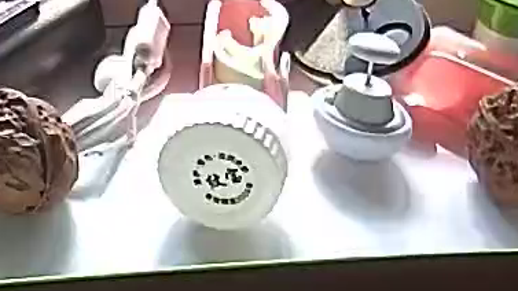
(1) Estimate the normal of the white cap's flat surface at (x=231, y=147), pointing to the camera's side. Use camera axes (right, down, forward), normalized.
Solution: [-0.06, 0.43, -0.90]
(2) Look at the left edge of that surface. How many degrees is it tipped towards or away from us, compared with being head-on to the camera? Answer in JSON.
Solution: {"direction": "away", "degrees": 6}
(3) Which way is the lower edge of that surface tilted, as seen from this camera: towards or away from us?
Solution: Away
